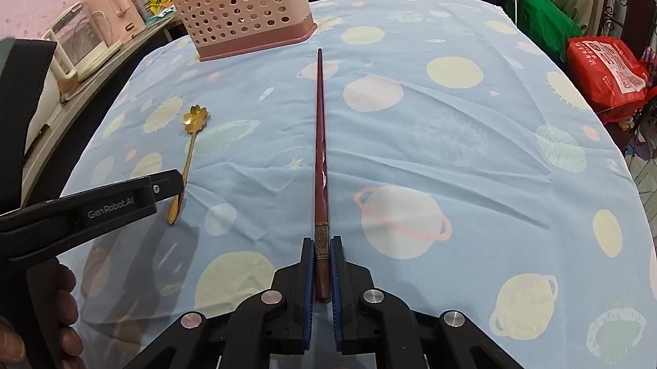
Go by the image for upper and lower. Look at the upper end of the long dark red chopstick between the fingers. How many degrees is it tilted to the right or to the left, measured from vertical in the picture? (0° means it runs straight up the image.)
1° left.
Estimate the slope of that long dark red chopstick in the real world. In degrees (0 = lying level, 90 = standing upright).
1°.
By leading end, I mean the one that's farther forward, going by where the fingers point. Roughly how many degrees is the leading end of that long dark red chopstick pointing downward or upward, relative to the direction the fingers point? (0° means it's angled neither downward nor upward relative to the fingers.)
38° up.
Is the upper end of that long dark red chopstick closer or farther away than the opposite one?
Farther away.
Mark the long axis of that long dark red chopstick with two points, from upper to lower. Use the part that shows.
(319, 48) and (322, 302)
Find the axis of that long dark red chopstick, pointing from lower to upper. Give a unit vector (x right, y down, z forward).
(-0.03, -0.80, 0.60)
